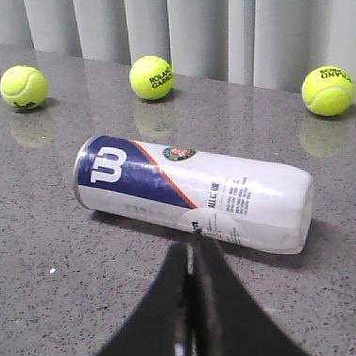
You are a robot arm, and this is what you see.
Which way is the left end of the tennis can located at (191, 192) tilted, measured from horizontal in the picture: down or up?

up

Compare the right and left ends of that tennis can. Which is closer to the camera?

the right end

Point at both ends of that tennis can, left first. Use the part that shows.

(75, 165) and (310, 219)

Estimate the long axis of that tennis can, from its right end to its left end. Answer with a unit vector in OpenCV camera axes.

[-0.90, -0.19, 0.39]

